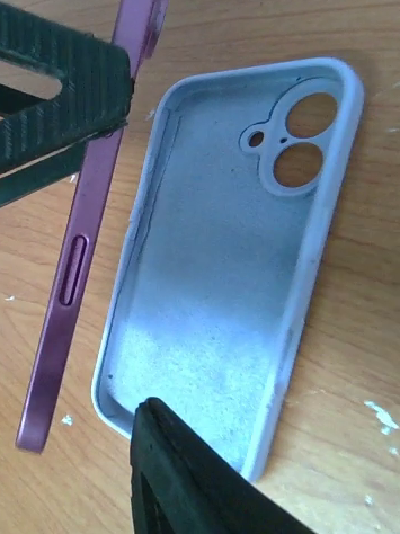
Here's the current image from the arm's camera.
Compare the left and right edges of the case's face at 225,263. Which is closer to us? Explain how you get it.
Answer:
Normal (right, down, forward): (-0.48, -0.10, -0.87)
Result: the right edge
